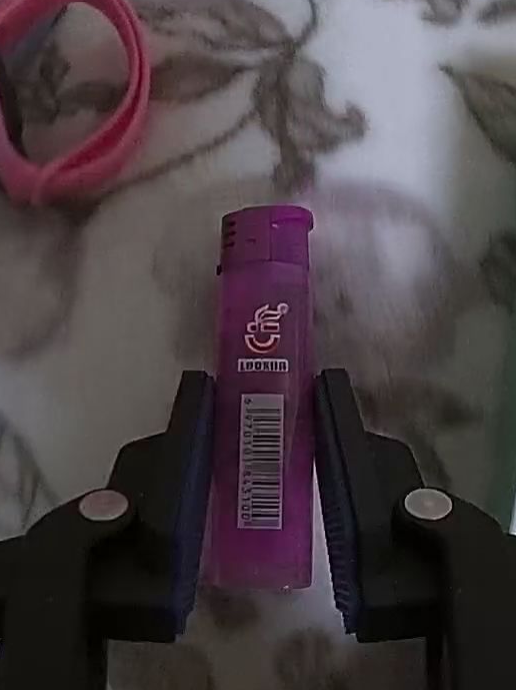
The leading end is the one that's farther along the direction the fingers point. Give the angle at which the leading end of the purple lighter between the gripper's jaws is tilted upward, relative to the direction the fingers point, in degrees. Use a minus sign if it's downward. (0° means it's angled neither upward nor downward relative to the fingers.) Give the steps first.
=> Ends: upper <265, 205>; lower <260, 589>
Axis, lower to upper (right, down, forward): x=0.01, y=-0.98, z=0.18
Fingers: x=-0.01, y=-0.44, z=0.90
Result: 54
